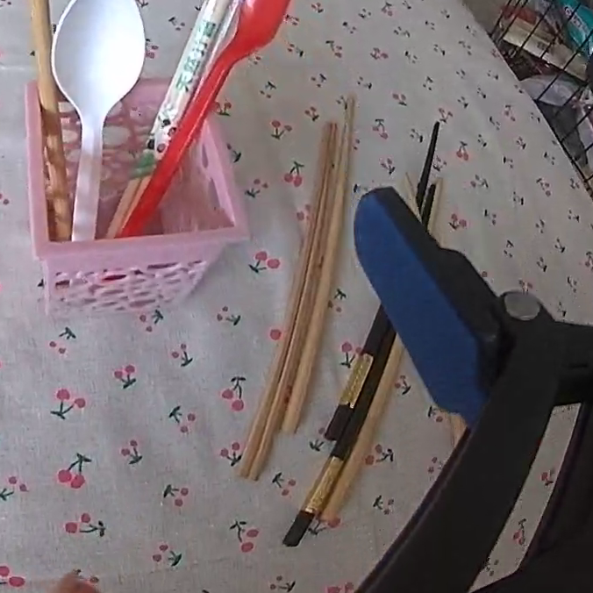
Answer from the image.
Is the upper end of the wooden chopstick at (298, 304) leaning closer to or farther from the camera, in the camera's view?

farther from the camera

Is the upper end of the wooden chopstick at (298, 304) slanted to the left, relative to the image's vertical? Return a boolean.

false

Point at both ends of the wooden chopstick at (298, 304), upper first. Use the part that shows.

(330, 123) and (248, 478)

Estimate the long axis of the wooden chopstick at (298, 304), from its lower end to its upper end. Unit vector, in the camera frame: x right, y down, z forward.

(0.17, -0.90, 0.40)

